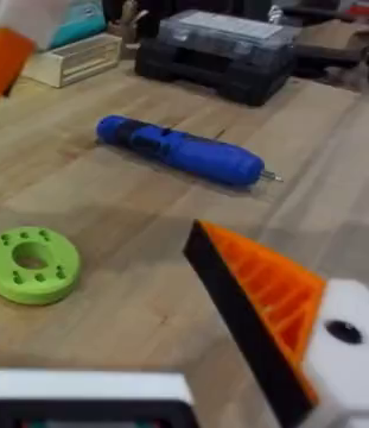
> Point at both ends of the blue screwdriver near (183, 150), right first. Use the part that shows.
(281, 180) and (98, 124)
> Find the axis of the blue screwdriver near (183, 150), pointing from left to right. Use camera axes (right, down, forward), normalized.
x=0.91, y=0.38, z=-0.19
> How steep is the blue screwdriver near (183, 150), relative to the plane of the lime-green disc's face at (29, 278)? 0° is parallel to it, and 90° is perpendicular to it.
3°.
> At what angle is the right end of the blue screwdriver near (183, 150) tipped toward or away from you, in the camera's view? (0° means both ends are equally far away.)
Toward me by 14°.
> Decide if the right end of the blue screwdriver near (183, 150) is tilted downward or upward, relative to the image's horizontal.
Downward.
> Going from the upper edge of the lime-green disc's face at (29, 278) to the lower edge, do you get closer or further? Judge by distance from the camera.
Closer.
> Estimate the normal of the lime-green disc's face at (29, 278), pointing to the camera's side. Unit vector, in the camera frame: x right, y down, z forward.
x=0.27, y=-0.79, z=-0.55
